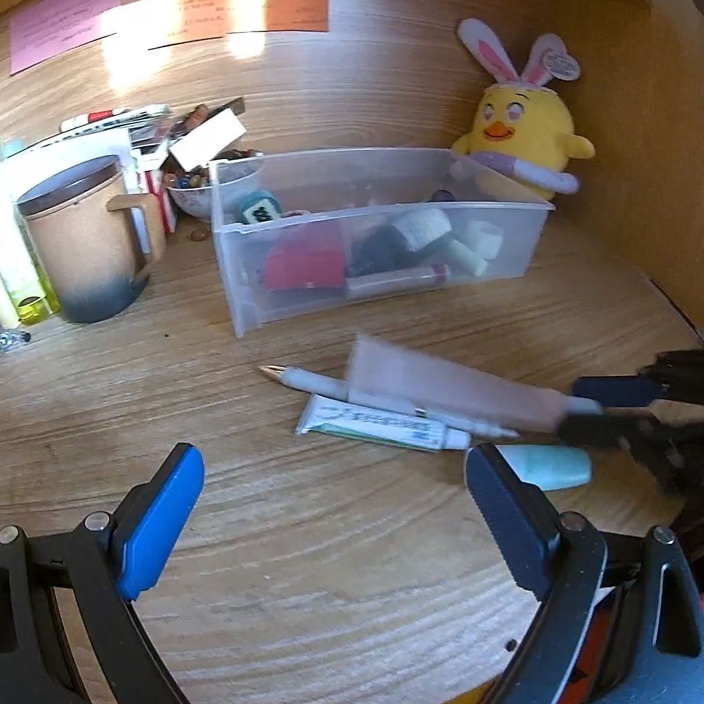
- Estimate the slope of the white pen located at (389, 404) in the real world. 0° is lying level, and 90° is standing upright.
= 0°.
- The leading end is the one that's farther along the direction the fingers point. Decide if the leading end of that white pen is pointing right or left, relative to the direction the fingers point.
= Left.
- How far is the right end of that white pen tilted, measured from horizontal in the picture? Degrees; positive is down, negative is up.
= 15
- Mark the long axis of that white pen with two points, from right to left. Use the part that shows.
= (519, 436) and (259, 369)
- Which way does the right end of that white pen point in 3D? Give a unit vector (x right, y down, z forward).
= x=0.95, y=0.23, z=-0.19
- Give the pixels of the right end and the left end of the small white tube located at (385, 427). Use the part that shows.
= (470, 442) and (300, 410)
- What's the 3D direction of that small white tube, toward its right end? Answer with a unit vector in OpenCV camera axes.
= x=0.97, y=0.17, z=-0.15
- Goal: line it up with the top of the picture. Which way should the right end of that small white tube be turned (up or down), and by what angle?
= Turn it 11° up.
